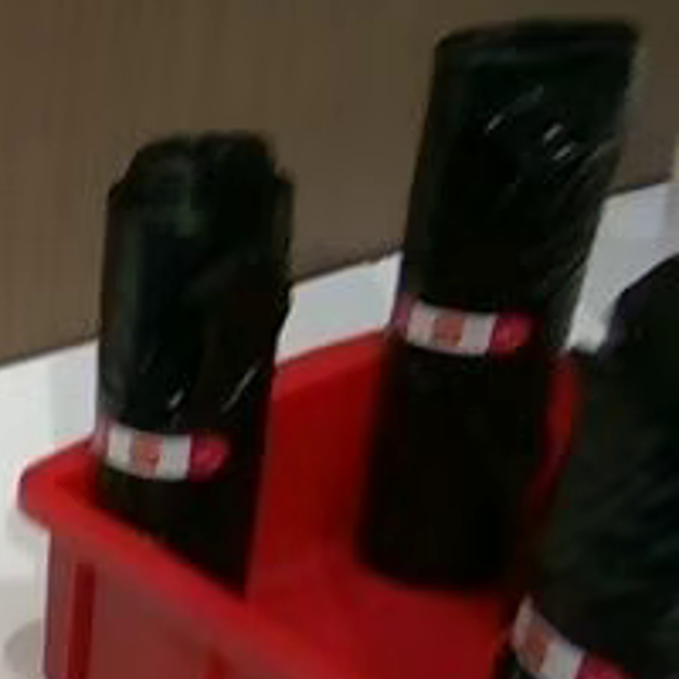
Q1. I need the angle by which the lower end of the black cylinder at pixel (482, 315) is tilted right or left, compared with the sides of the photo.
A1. 13 deg left.

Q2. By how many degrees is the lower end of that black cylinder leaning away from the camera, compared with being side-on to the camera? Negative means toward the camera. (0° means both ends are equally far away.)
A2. 26

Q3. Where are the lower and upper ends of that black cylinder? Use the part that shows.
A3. (419, 585) and (551, 21)

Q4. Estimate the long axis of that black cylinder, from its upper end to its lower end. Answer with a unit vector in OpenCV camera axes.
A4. x=-0.12, y=0.89, z=0.45

